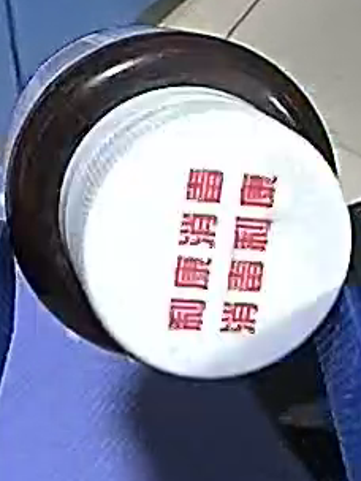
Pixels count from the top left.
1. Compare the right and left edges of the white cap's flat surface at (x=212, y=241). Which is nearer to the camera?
left
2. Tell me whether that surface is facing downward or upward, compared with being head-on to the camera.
down
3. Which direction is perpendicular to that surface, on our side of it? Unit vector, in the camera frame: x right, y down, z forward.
x=0.16, y=0.17, z=-0.97
